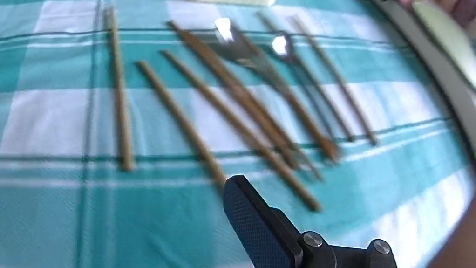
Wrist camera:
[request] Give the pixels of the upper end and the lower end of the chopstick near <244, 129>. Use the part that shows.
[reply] <162, 51> and <318, 213>
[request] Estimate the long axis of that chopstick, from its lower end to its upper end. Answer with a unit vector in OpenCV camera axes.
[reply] x=-0.69, y=-0.69, z=0.22
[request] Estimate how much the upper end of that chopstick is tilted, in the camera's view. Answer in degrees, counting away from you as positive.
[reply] 14
